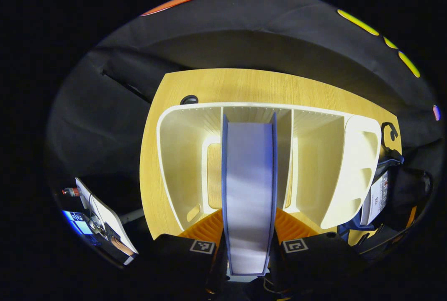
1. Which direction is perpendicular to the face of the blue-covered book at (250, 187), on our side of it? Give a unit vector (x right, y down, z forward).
[-0.20, -0.14, -0.97]
